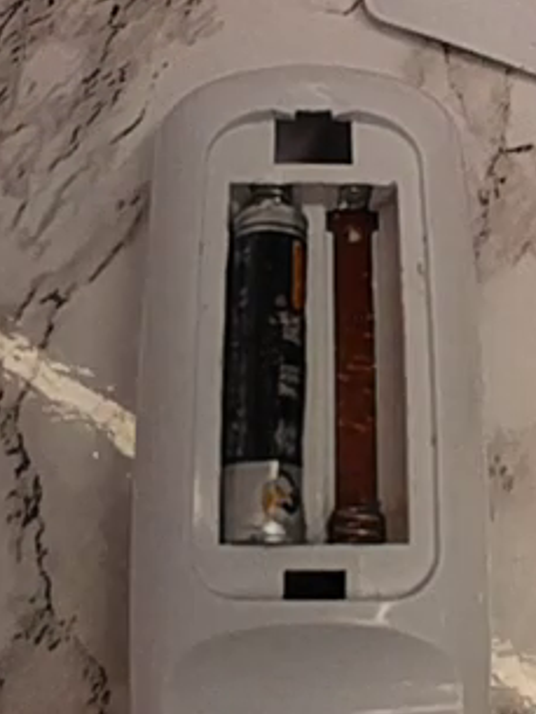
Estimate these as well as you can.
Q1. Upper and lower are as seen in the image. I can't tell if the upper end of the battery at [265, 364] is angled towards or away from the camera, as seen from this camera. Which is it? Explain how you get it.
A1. Ends: upper [269, 186]; lower [261, 542]
Axis, lower to upper (right, down, forward): (0.02, -0.96, 0.29)
Result: away

